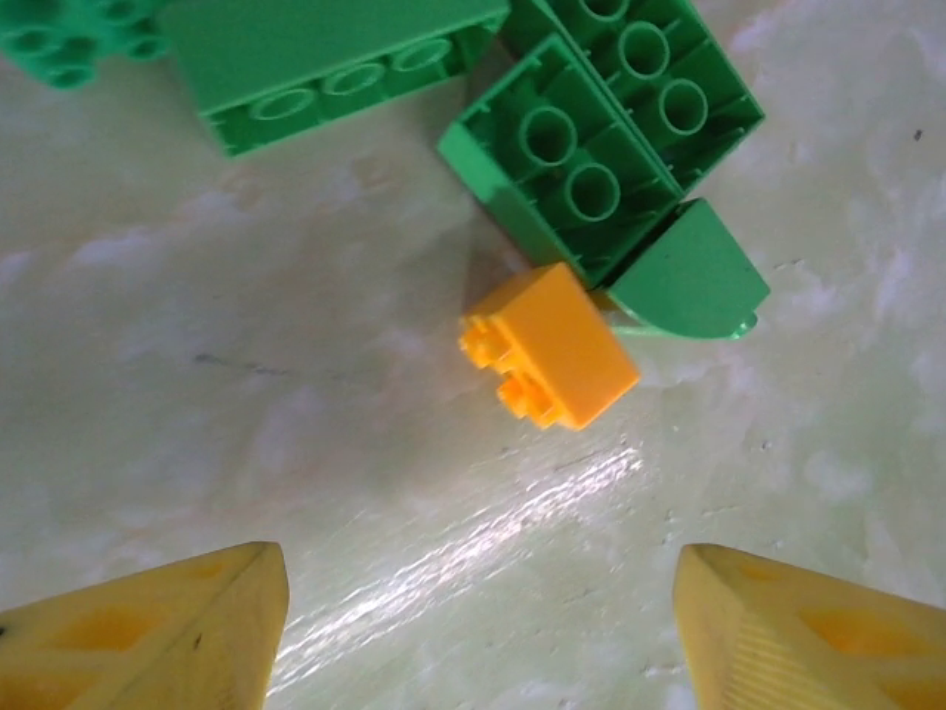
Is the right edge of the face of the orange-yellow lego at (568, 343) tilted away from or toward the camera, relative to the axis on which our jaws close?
away from the camera
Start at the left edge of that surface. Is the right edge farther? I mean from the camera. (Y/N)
Y
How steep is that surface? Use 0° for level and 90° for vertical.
1°
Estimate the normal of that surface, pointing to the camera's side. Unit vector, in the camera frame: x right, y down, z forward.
[0.23, 0.05, -0.97]
